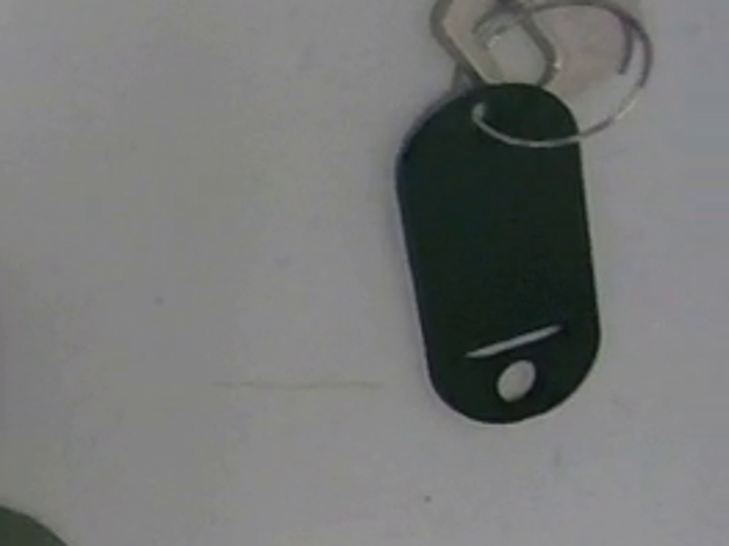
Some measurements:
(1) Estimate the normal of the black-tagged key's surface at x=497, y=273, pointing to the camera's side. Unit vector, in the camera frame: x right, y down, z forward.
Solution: (0.46, 0.17, -0.87)
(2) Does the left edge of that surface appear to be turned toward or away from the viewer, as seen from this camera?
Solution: Toward the viewer
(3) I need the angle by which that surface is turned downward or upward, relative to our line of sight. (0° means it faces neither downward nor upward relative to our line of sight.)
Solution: 12 degrees downward
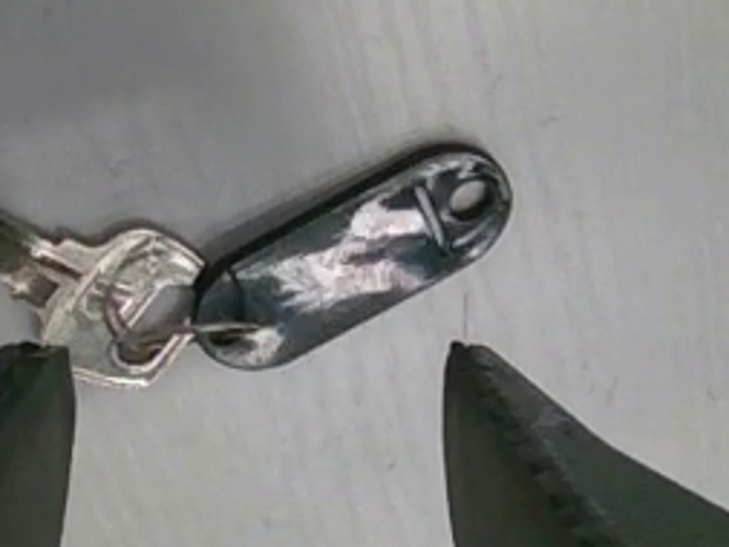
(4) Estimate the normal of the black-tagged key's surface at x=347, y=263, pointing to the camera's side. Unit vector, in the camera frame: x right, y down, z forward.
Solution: (0.32, 0.61, -0.73)
